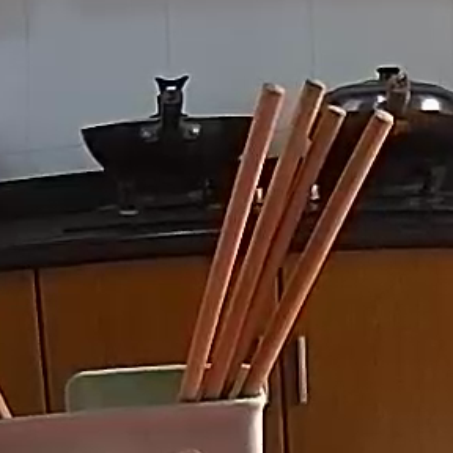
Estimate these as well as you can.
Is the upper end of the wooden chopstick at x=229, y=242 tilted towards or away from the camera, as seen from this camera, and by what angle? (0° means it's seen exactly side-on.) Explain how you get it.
Ends: upper x=274, y=84; lower x=187, y=401
Axis, lower to upper (right, down, forward): x=0.22, y=-0.86, z=-0.46
Result: 29 degrees towards the camera

